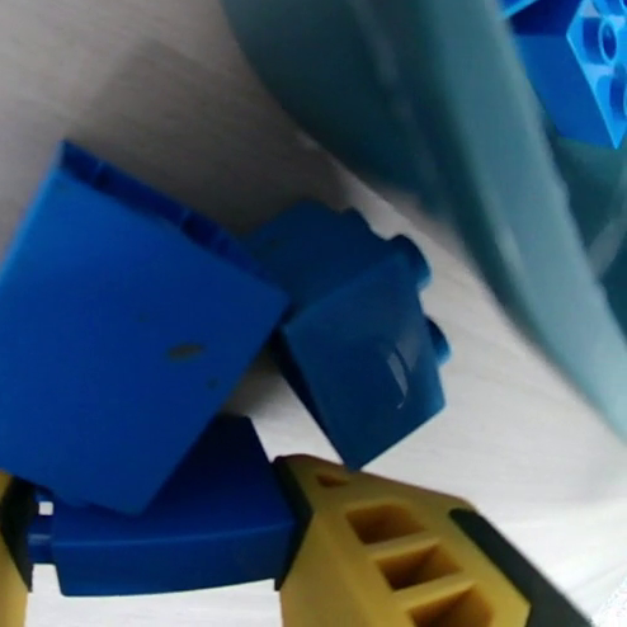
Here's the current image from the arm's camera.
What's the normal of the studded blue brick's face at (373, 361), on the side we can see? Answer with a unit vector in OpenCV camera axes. [0.42, 0.37, -0.83]
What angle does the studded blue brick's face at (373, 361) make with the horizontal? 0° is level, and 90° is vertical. 2°.
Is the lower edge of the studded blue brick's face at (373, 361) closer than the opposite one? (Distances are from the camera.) No.
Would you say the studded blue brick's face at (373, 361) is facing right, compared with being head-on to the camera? Yes.
